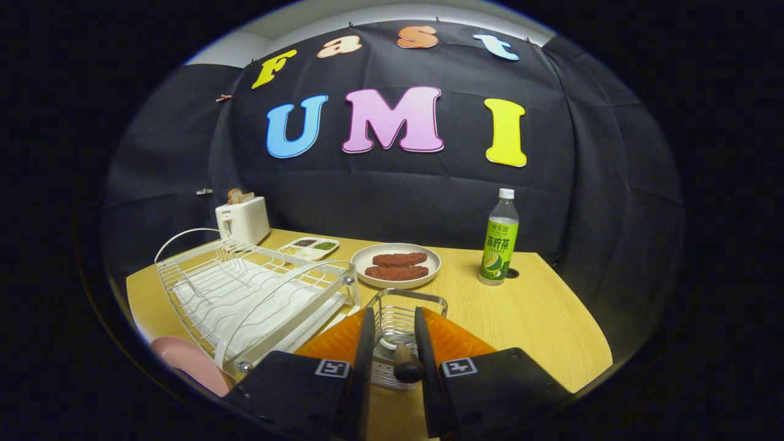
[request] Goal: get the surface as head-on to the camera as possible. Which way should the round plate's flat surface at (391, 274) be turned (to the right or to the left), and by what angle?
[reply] Turn it 4° right.
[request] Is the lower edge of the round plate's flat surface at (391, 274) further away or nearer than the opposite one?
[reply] Nearer.
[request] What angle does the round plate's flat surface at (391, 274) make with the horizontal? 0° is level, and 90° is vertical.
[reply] 2°.
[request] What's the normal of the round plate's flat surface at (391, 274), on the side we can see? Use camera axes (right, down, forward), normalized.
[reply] x=-0.03, y=-0.97, z=-0.23
